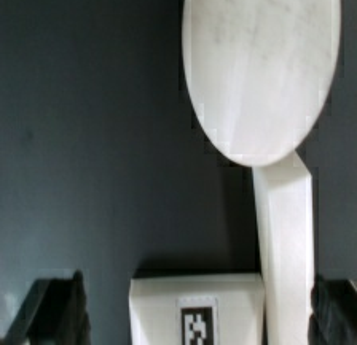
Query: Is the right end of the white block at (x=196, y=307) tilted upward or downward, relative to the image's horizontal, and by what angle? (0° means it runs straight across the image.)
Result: Upward by 3°.
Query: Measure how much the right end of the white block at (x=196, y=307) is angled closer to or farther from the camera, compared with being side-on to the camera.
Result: Farther from the camera by 4°.
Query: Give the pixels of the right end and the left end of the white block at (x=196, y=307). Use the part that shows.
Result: (x=264, y=304) and (x=129, y=310)
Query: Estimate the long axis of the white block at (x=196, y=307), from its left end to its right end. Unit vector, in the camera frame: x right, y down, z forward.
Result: (1.00, -0.02, 0.01)
